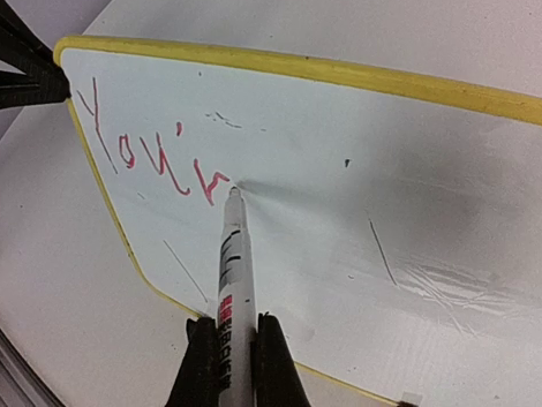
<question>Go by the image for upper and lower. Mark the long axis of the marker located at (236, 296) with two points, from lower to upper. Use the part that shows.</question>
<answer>(237, 406) and (235, 187)</answer>
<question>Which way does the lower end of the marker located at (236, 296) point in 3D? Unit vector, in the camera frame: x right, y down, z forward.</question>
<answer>x=0.08, y=0.49, z=-0.87</answer>
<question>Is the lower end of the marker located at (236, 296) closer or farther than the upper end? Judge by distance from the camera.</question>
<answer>Closer</answer>
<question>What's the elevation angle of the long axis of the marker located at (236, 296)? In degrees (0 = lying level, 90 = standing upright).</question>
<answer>33 degrees</answer>
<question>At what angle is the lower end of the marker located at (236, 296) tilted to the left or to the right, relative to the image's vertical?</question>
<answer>0 degrees</answer>
